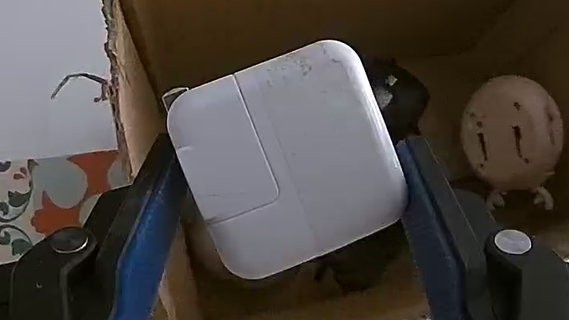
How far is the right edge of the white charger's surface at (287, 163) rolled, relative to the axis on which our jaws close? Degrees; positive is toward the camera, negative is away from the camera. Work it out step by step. Normal (right, down, forward): [0.05, 0.16, -0.99]
Line between the fingertips: [1.00, 0.00, 0.00]
Result: -3
